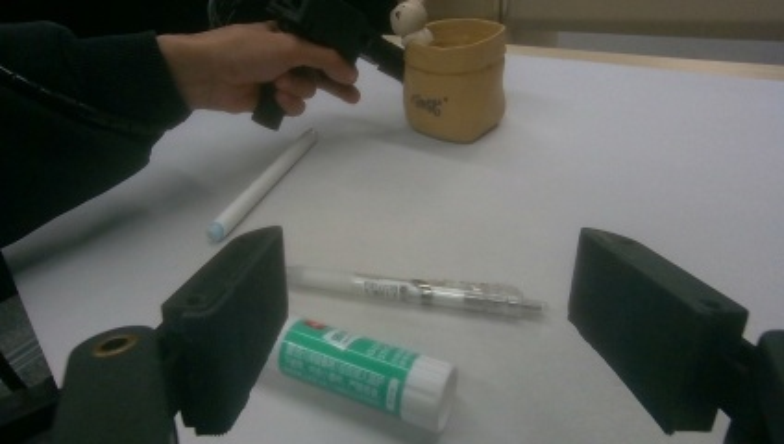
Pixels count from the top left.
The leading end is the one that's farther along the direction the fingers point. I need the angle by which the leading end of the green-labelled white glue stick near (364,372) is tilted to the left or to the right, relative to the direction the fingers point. left by 63 deg
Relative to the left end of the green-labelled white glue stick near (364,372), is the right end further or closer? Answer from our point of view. closer
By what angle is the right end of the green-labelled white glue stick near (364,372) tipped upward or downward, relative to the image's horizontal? down by 21 deg
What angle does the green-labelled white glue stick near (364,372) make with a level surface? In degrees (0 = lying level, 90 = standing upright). 1 deg
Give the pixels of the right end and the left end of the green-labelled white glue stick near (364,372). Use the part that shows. (451,405) and (279,338)
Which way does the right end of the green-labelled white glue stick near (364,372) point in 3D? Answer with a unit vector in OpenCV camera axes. [0.90, 0.19, -0.40]
